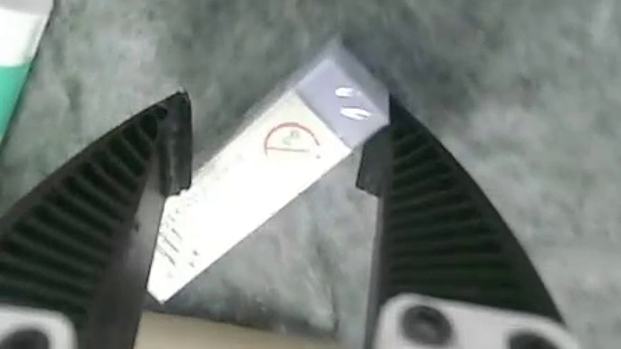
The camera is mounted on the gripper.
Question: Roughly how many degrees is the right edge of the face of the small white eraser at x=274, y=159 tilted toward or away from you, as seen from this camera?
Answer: Toward by 10°

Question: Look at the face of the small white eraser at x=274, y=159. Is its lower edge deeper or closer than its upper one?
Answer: Deeper

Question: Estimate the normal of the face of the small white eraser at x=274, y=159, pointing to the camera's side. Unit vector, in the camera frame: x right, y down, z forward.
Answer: (-0.10, 0.45, -0.89)

